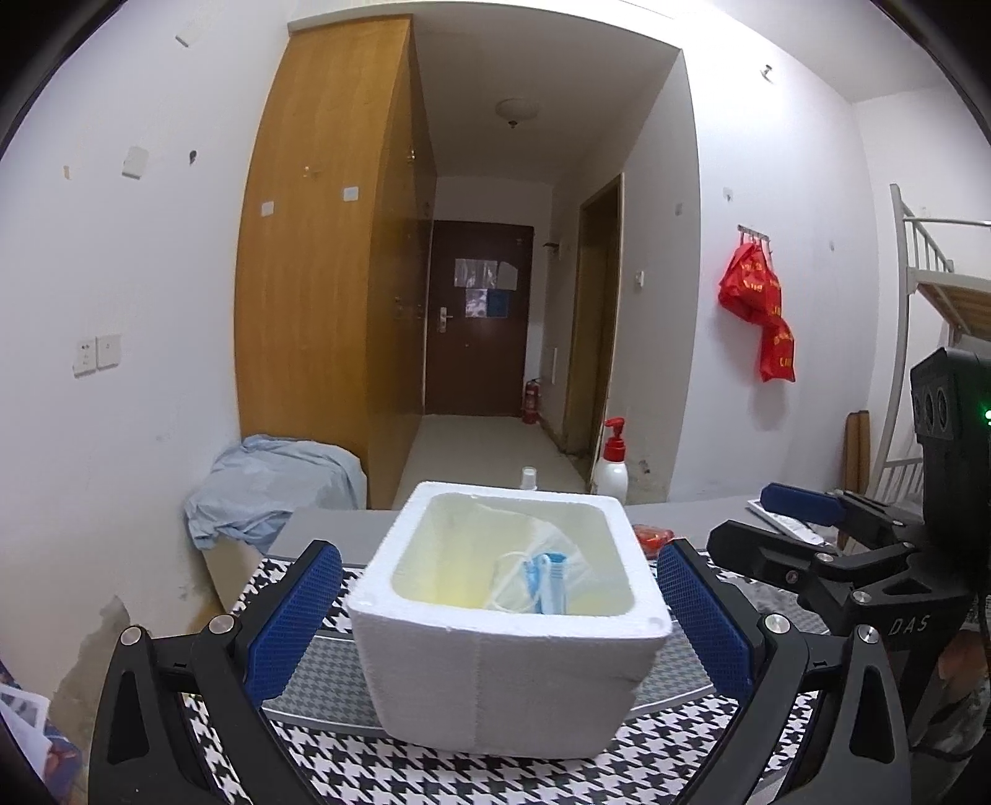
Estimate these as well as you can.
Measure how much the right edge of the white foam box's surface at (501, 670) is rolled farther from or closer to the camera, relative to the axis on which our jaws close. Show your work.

Normal (right, down, forward): (-0.07, 0.21, -0.98)
Line between the fingertips: (1.00, 0.01, 0.00)
Result: closer to the camera by 4 degrees

